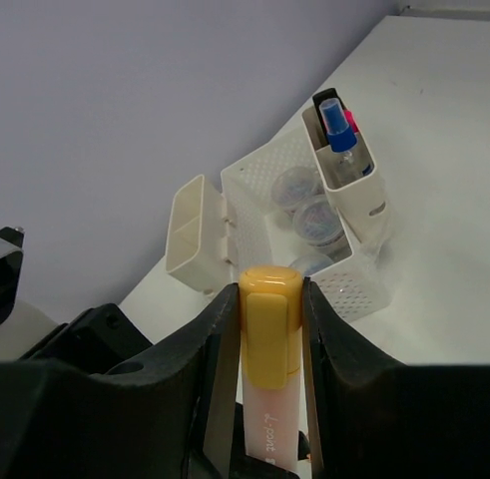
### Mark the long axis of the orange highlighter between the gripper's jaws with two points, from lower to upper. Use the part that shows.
(269, 471) and (272, 266)

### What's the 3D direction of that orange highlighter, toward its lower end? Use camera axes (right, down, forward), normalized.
(0.02, 0.89, 0.45)

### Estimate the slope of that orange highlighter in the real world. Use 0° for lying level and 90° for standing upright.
50 degrees

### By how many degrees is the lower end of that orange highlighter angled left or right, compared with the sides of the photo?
1 degree left

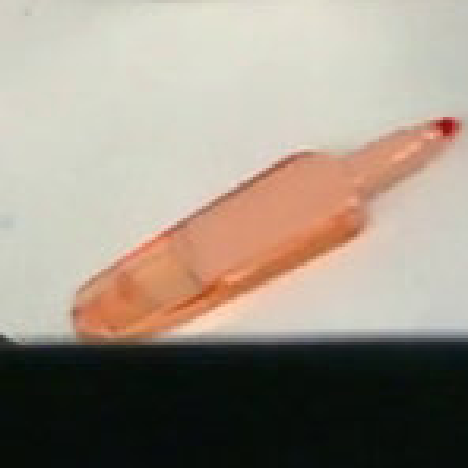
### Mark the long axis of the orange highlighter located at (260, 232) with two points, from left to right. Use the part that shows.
(76, 331) and (459, 124)

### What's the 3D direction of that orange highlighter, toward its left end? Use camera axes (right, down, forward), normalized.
(-0.85, 0.52, 0.08)

